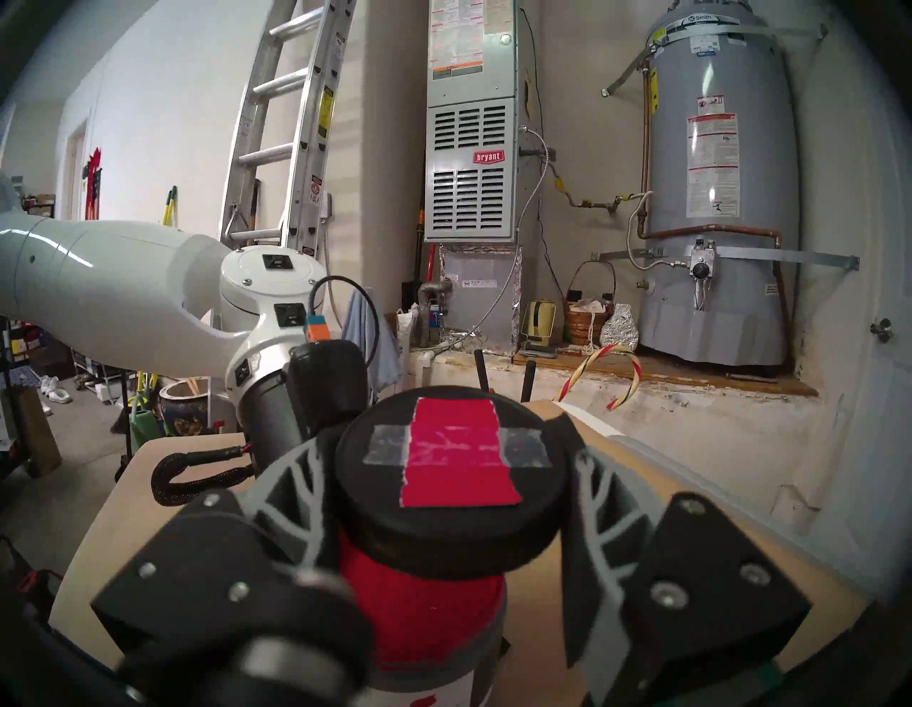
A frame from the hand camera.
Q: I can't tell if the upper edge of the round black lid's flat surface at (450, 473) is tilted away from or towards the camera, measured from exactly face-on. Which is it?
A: Away.
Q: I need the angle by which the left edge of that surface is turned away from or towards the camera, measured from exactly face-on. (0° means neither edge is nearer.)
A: Towards by 2 degrees.
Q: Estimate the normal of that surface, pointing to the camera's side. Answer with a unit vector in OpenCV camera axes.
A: x=0.04, y=-0.88, z=-0.48
